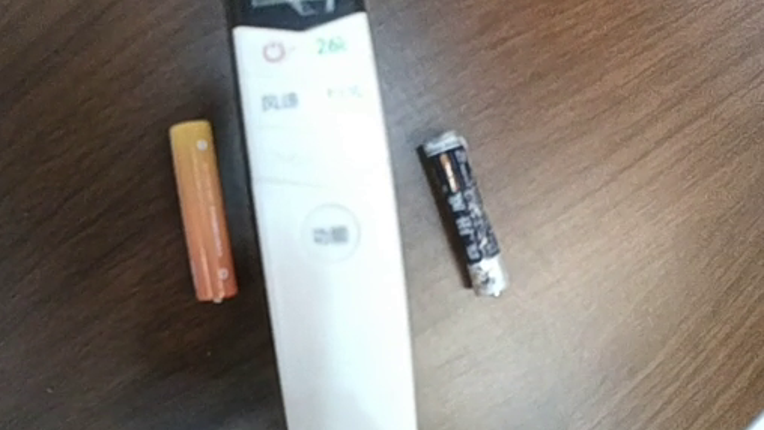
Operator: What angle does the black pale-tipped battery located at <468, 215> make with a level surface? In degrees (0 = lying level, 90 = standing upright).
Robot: 1 degree
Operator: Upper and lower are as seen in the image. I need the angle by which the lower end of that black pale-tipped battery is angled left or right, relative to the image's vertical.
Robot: 20 degrees right
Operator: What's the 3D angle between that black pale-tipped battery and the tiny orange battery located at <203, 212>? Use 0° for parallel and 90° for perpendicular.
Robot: 13 degrees
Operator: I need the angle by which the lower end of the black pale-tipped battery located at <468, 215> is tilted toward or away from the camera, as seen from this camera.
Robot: 6 degrees away from the camera
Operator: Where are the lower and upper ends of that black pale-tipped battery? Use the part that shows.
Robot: <496, 296> and <438, 136>
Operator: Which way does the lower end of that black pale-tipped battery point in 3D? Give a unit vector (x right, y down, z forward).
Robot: (0.36, 0.93, 0.05)
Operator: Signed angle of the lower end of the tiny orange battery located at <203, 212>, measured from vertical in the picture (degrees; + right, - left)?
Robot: 10
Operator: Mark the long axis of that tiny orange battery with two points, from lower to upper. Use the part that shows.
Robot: <219, 302> and <189, 122>
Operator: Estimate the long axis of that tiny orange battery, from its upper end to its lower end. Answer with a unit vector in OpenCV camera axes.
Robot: (0.15, 0.99, 0.03)
